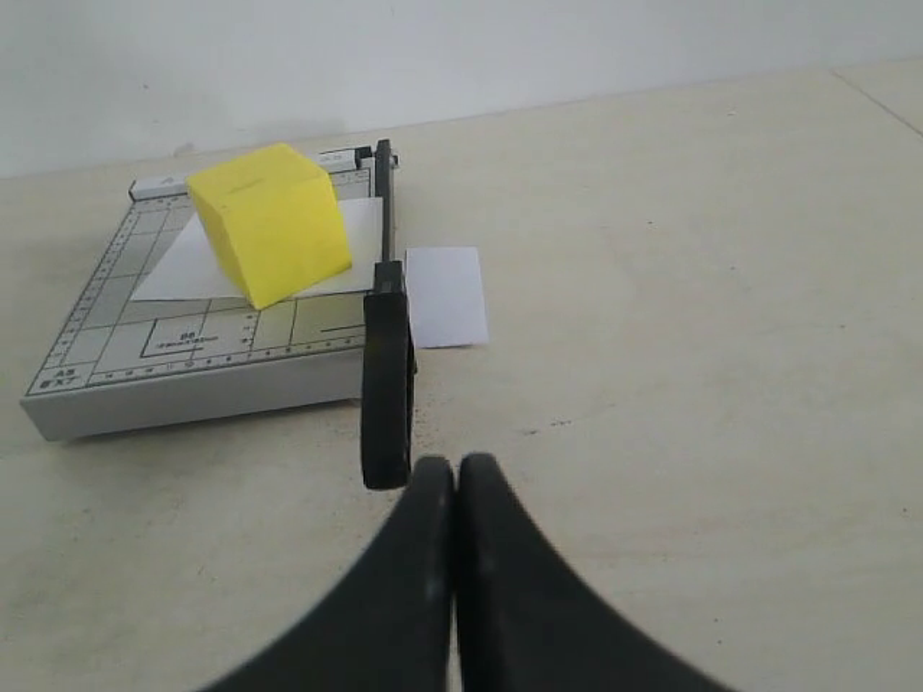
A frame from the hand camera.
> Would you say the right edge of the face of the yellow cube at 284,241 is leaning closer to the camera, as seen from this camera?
no
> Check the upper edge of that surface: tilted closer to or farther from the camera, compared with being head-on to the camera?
closer to the camera
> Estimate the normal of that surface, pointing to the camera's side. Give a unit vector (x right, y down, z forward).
[0.56, 0.51, -0.66]
